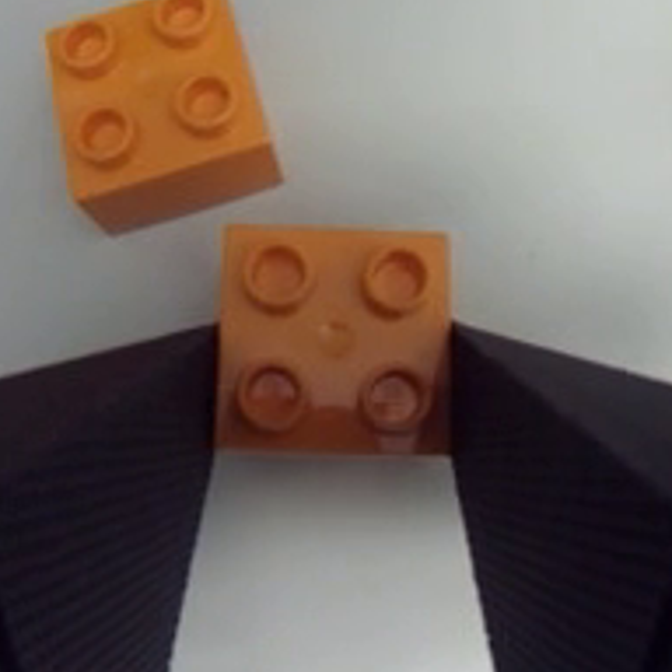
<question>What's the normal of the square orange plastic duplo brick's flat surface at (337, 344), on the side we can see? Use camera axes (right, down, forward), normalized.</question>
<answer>x=0.01, y=-0.10, z=-1.00</answer>
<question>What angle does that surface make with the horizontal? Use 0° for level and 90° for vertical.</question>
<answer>3°</answer>
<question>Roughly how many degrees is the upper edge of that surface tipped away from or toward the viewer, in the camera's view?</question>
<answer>away by 5°</answer>
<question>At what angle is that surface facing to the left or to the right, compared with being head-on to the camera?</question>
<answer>right by 1°</answer>
